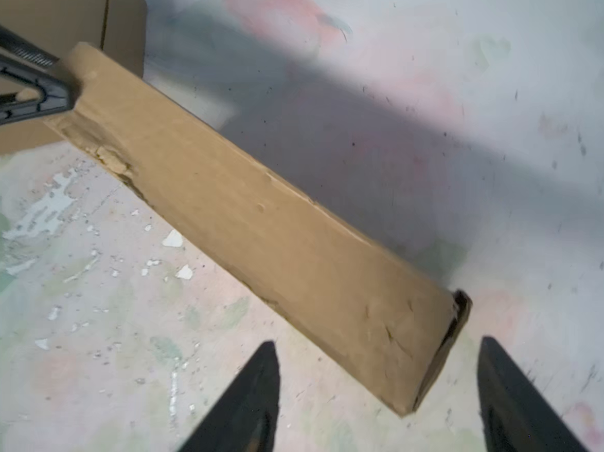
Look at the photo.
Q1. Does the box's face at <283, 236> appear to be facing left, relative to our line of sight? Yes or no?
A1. yes

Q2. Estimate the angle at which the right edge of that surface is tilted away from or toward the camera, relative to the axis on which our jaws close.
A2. toward by 6°

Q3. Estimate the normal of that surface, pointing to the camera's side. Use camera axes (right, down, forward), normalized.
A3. [-0.28, -0.21, -0.94]

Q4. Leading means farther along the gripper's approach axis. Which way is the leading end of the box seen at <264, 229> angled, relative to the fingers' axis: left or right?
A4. left

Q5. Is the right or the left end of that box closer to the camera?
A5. right

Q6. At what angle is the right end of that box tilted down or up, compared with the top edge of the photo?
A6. down by 37°

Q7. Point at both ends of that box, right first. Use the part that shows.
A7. <444, 364> and <50, 70>

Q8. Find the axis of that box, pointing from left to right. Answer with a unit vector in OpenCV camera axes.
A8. [0.78, 0.53, -0.35]

